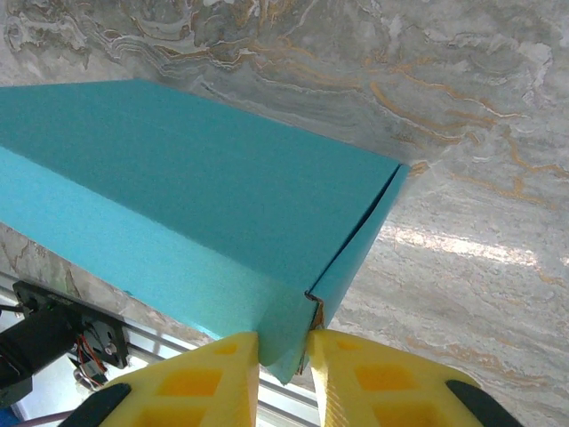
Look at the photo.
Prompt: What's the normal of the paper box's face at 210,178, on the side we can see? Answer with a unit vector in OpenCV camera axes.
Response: (0.18, -0.86, -0.48)

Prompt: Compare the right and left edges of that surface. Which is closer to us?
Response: left

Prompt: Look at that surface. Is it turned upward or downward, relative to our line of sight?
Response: up

